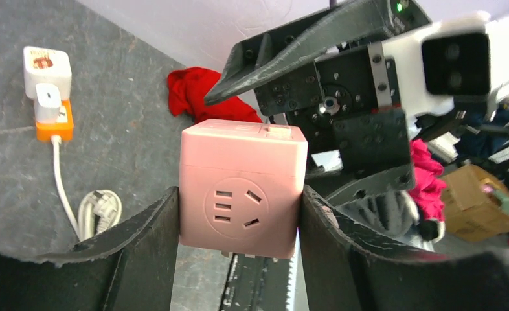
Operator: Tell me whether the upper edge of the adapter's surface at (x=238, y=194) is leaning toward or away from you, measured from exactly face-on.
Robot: Toward me
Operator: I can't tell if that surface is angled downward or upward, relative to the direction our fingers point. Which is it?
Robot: Upward
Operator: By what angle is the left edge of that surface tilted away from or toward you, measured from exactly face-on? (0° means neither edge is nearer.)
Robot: Away from me by 6 deg
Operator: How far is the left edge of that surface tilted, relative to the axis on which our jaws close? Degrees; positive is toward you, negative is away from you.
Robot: -5
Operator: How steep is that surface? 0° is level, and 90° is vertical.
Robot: 59 deg
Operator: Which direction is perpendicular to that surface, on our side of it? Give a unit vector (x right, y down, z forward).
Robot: (-0.05, 0.19, -0.98)
